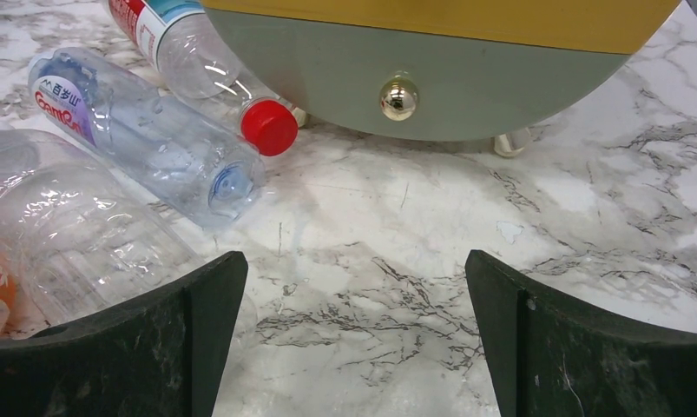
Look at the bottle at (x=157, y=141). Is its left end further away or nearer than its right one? Further away
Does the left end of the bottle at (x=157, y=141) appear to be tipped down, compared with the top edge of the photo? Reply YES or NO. NO
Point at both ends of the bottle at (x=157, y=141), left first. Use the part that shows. (x=35, y=56) and (x=248, y=205)
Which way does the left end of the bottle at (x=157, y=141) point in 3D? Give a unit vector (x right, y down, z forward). x=-0.82, y=-0.54, z=0.19
